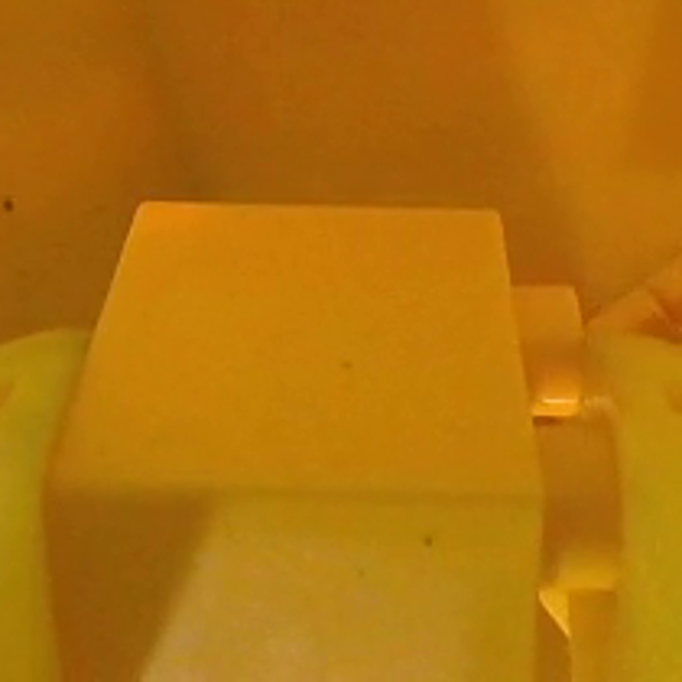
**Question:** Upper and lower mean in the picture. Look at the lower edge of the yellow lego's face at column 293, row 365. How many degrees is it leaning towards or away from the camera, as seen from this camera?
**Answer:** towards the camera by 48 degrees

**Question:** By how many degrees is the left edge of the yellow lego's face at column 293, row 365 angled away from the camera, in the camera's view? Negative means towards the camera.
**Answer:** 1

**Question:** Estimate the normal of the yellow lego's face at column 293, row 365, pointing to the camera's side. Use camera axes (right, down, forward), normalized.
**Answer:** x=0.00, y=-0.75, z=-0.66

